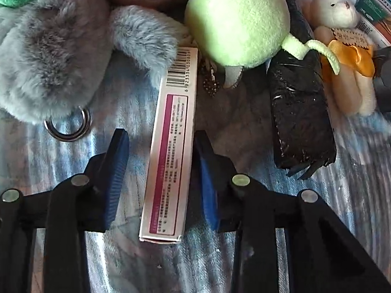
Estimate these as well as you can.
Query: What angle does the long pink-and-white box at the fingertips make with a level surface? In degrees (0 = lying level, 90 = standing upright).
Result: 1°
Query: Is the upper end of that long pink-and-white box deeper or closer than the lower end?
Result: deeper
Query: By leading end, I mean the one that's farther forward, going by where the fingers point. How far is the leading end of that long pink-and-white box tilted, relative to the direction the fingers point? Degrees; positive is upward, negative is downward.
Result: 43
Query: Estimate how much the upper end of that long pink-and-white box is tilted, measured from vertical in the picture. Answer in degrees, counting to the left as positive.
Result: -6
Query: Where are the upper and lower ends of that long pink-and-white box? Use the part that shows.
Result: (x=181, y=44) and (x=161, y=244)
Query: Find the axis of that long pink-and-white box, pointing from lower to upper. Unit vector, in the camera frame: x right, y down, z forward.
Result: (0.06, -0.96, 0.26)
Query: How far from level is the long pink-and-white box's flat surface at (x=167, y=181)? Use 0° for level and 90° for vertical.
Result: 2°
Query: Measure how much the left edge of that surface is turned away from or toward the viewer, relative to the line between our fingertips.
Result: toward by 1°
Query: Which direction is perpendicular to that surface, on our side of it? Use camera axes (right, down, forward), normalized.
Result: (0.17, -0.28, -0.94)
